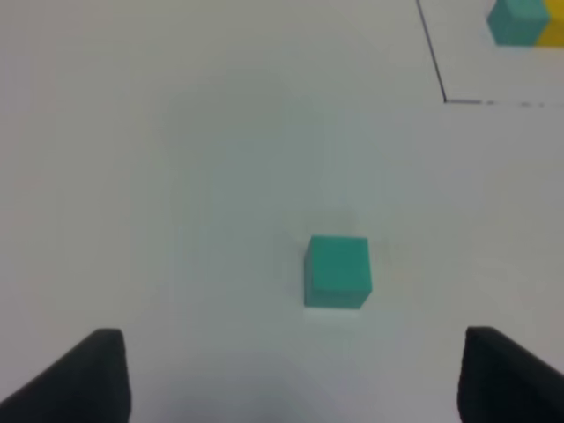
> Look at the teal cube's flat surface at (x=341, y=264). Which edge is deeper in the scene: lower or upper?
upper
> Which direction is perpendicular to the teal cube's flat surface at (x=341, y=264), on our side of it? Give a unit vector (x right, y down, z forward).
x=0.06, y=-0.53, z=-0.85
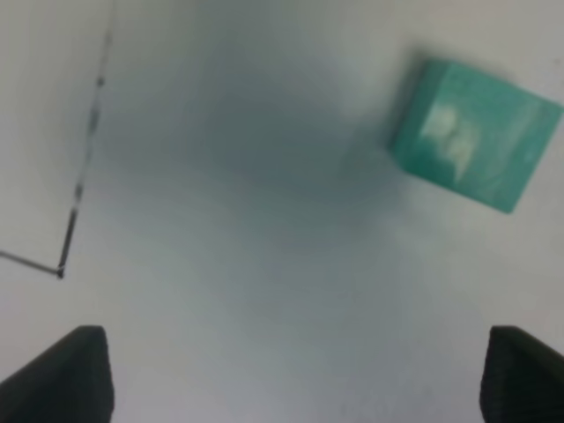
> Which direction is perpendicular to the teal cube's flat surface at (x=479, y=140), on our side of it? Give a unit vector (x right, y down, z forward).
x=-0.14, y=0.28, z=-0.95
